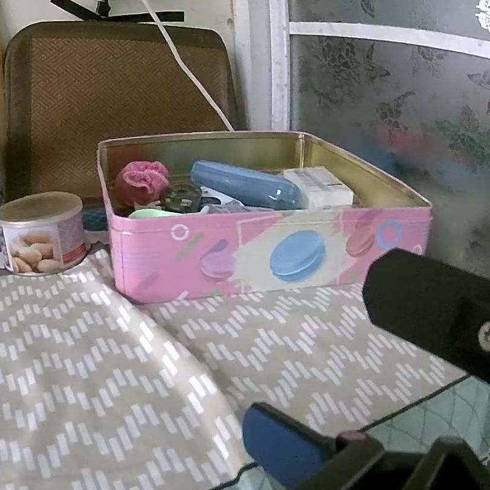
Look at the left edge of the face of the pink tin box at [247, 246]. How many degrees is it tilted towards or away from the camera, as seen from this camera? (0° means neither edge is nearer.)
towards by 20 degrees
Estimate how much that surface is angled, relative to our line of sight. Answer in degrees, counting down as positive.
25
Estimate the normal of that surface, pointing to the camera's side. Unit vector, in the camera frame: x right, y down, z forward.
(0.30, 0.40, -0.86)
